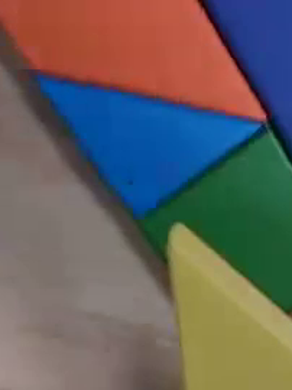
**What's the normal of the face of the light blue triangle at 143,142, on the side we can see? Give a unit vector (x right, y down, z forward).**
x=-0.18, y=0.05, z=-0.98

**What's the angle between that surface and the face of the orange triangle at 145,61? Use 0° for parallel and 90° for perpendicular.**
2°

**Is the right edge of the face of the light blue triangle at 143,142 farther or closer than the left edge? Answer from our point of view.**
closer

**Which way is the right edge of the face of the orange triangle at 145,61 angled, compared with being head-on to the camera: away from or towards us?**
towards us

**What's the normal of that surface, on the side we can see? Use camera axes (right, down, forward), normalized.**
x=-0.16, y=0.07, z=-0.99

